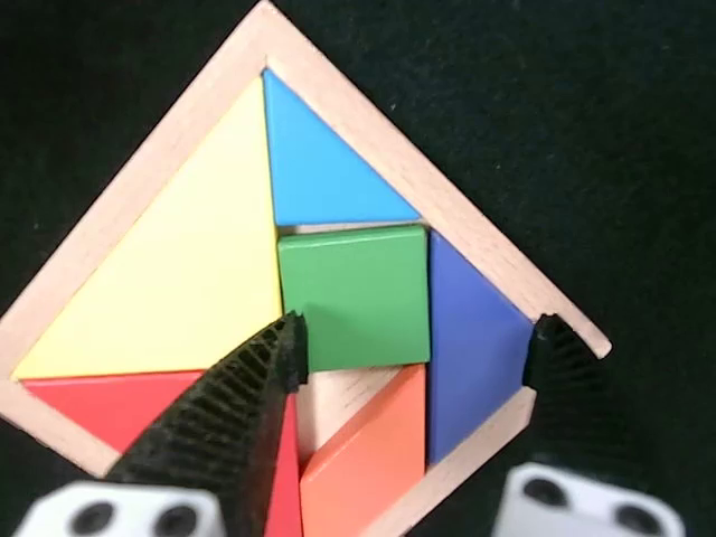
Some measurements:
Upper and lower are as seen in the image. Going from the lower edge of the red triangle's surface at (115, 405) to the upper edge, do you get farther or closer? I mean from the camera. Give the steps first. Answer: Normal (right, down, forward): [0.09, 0.30, -0.95]
Result: closer
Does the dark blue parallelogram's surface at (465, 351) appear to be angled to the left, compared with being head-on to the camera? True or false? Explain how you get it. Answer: Normal (right, down, forward): [0.10, 0.28, -0.95]
Result: false
